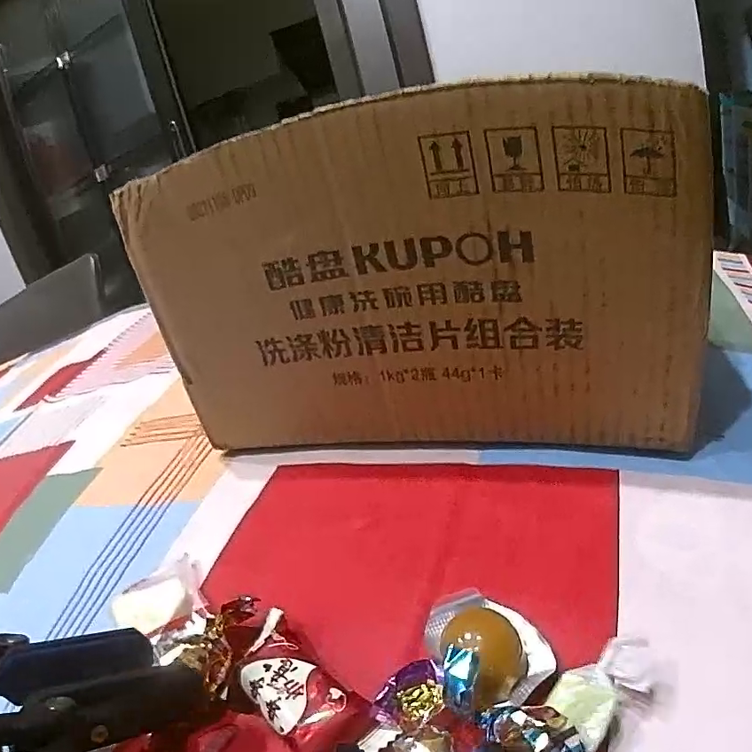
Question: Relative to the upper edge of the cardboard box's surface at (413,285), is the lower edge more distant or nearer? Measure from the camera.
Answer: More distant

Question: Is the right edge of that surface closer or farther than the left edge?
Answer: Closer

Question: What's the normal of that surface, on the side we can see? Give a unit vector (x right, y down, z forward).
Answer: x=-0.29, y=0.49, z=-0.82

